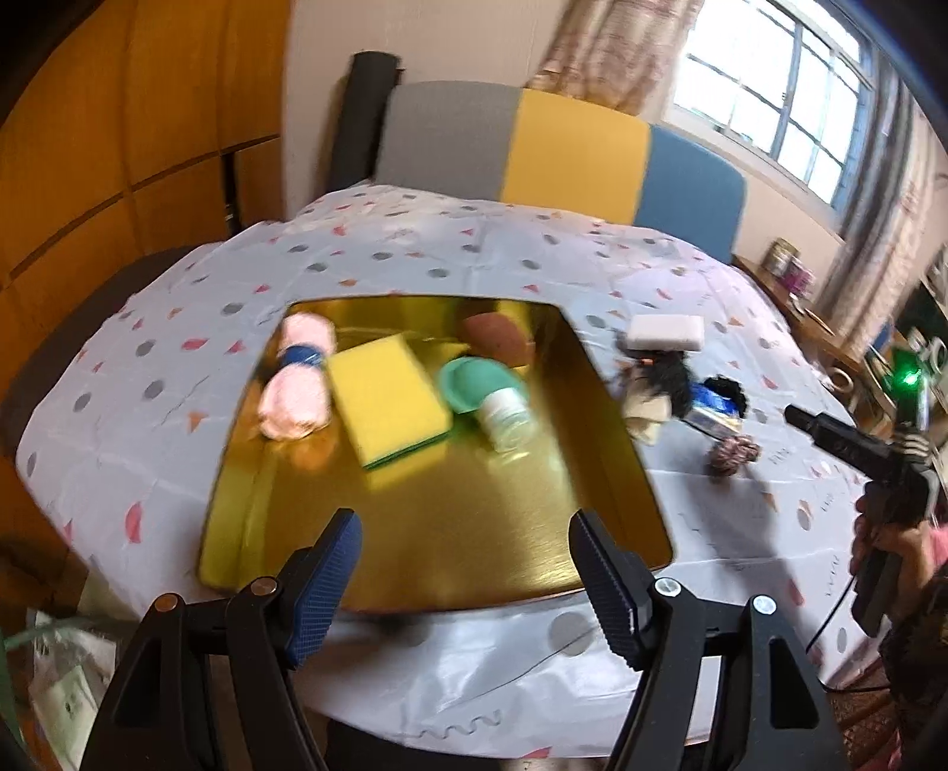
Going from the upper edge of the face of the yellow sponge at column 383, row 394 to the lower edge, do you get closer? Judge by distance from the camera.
yes

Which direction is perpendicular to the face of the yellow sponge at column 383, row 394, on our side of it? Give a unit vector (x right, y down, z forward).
x=0.12, y=-0.66, z=-0.74

